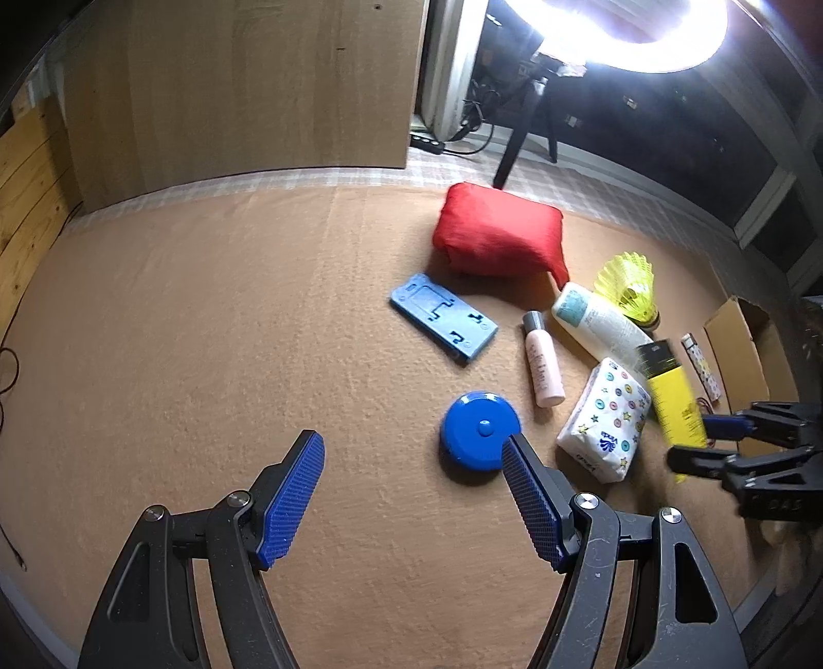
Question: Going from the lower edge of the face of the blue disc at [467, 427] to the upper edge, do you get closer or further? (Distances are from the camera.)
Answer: further

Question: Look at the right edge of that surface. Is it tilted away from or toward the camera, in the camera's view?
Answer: away

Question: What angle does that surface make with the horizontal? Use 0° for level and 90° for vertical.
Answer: 1°

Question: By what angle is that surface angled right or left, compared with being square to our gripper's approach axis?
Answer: 8° right

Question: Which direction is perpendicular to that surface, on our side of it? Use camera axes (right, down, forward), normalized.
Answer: [0.11, -0.53, -0.84]

